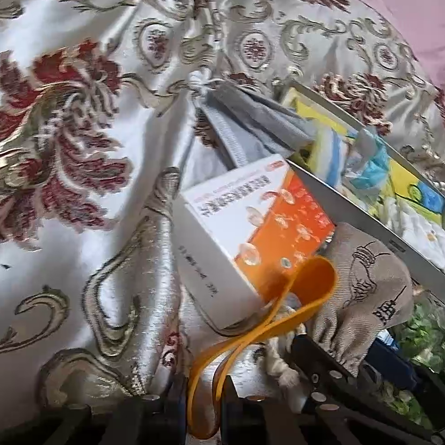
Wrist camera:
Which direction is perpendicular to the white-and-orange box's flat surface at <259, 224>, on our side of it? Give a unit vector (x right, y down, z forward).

(0.57, -0.51, -0.64)

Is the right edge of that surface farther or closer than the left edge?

Farther.

